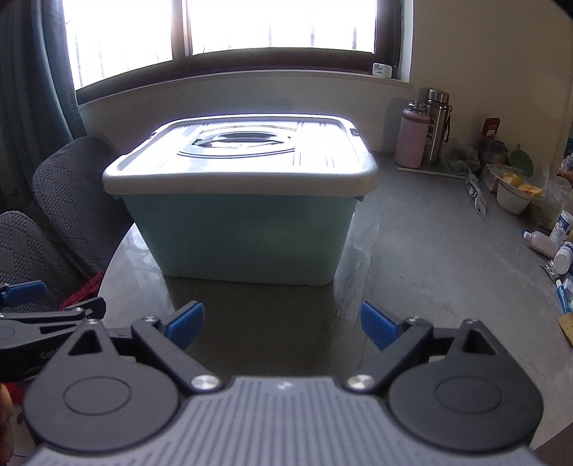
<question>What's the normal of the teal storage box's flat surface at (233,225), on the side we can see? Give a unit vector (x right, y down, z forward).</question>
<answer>x=-0.06, y=0.72, z=-0.69</answer>
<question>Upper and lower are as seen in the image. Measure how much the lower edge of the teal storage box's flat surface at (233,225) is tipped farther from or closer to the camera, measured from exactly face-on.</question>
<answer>46° farther from the camera</answer>
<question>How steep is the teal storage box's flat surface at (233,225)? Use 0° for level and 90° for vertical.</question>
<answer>84°</answer>
